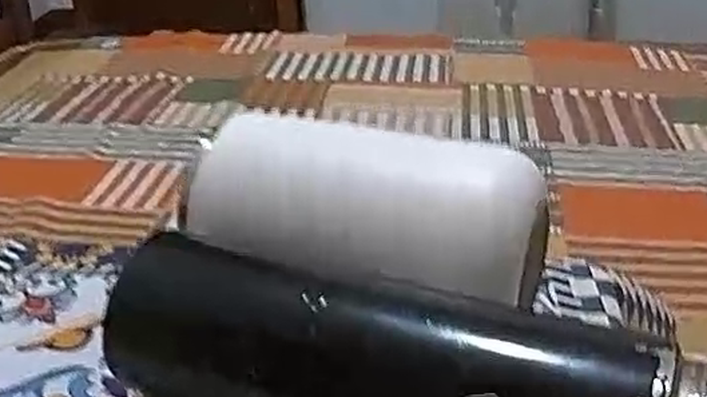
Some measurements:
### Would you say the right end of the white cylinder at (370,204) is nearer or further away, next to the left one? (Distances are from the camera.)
Nearer

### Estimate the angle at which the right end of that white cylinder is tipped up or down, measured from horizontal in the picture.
Down by 10°

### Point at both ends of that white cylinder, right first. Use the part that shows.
(548,236) and (190,172)

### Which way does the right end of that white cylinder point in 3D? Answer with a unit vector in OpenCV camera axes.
[0.94, 0.16, -0.31]

